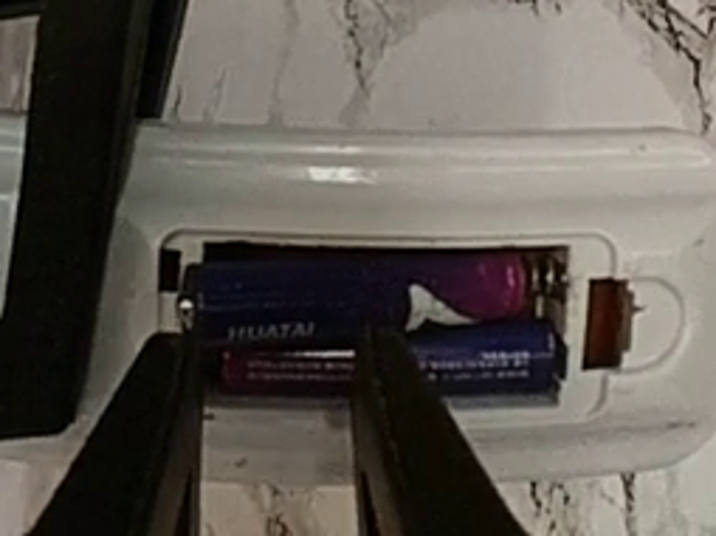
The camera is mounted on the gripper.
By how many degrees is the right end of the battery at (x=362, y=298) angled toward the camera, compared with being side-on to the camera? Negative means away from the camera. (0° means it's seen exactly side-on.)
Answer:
-6
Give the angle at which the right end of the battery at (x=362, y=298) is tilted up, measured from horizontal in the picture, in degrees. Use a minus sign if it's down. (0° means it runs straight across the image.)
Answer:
5
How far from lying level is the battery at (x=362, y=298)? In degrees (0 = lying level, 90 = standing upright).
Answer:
26°.
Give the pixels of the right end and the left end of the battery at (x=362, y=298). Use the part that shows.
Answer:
(x=542, y=276) and (x=181, y=309)
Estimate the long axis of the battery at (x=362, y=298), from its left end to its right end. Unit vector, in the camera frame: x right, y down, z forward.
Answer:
(0.99, -0.08, 0.10)
